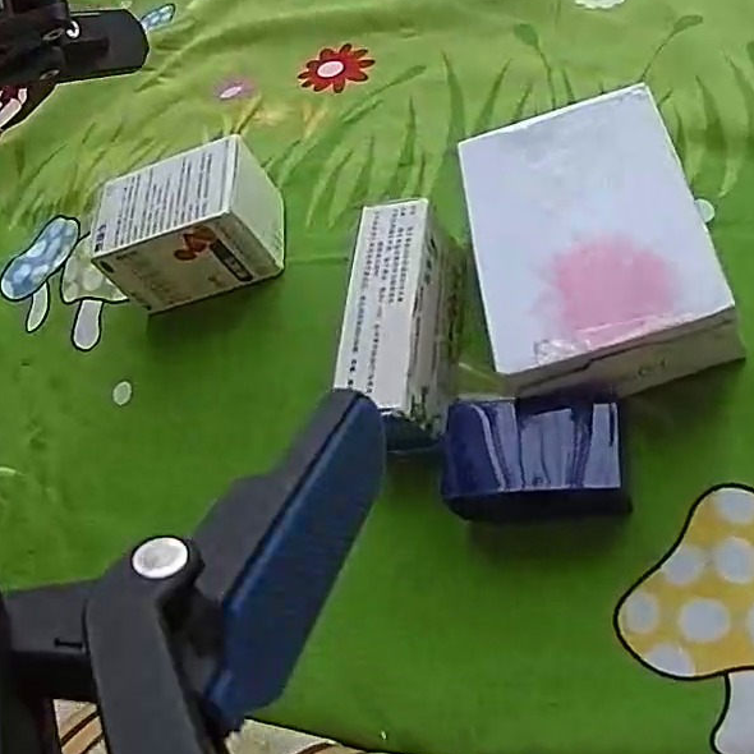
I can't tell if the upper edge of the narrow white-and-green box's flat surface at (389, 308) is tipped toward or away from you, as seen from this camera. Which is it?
Away from me
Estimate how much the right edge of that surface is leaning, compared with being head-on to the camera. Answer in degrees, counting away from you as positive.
-27
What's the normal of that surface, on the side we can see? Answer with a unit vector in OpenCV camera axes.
(-0.42, -0.41, -0.81)
